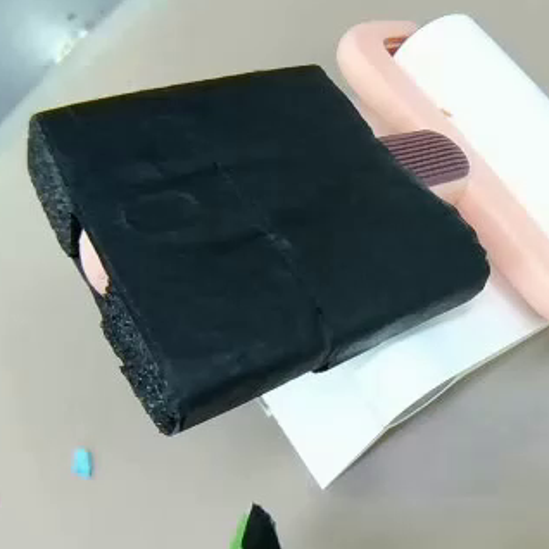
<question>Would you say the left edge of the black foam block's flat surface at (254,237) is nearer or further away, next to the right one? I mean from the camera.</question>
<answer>Nearer.</answer>
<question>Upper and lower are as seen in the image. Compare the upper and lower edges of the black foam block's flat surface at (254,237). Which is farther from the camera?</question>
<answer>Upper.</answer>
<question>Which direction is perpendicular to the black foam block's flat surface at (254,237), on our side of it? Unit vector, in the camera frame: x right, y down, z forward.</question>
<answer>(0.25, -0.56, -0.79)</answer>
